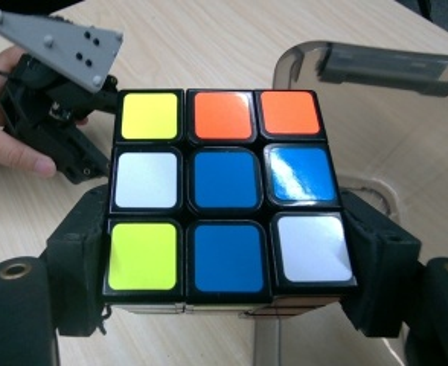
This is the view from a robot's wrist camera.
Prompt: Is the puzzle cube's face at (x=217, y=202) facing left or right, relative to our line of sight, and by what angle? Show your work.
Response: Normal (right, down, forward): [0.12, -0.42, -0.90]
Result: 6° right

